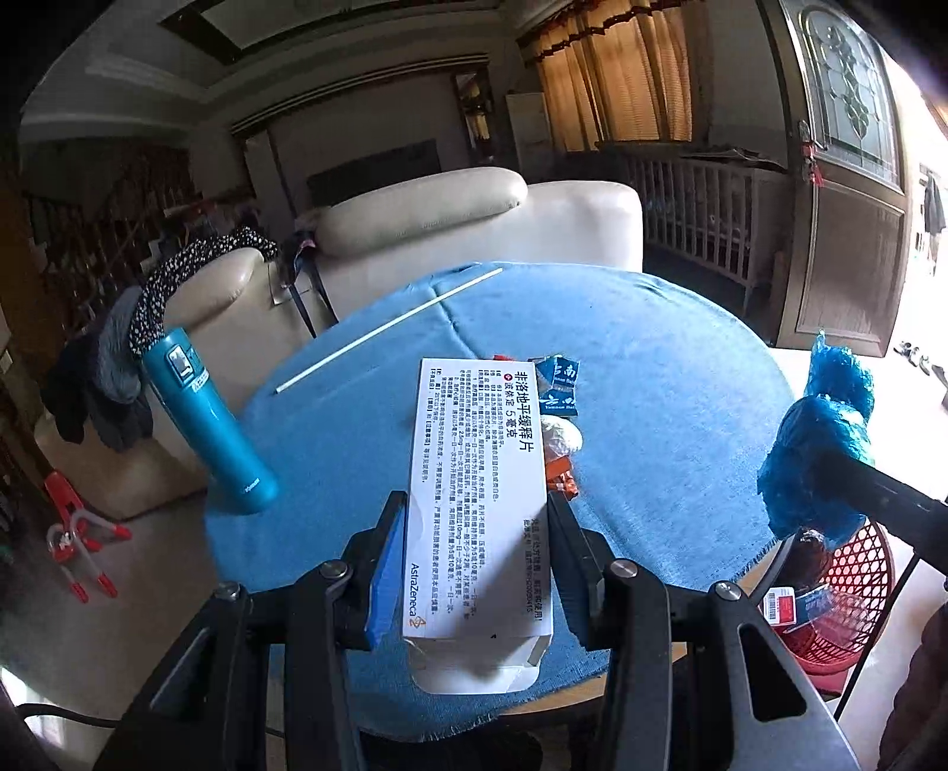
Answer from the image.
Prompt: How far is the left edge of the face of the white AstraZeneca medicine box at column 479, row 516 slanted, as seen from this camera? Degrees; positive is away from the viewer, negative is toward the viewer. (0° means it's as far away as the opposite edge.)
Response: -4

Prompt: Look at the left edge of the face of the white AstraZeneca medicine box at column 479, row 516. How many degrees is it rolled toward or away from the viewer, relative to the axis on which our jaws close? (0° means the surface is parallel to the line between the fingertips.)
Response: Toward the viewer by 3°

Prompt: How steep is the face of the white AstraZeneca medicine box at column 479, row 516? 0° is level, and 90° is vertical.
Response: 23°

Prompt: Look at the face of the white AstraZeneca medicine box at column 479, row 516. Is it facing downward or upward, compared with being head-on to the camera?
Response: Upward

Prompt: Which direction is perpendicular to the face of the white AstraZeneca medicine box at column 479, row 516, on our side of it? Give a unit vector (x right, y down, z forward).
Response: (0.06, -0.60, -0.80)

